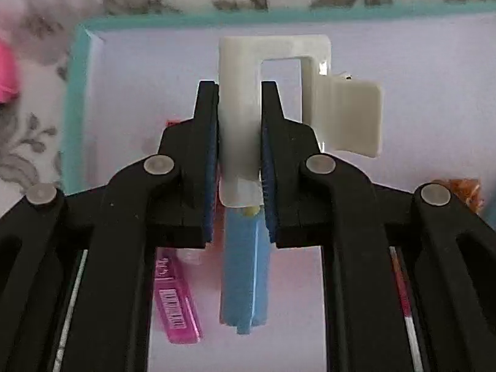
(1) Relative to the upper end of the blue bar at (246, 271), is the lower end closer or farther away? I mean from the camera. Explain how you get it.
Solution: Ends: lower (244, 334); upper (247, 208)
Axis, upper to lower (right, down, forward): x=-0.01, y=0.99, z=0.16
Result: Farther away.
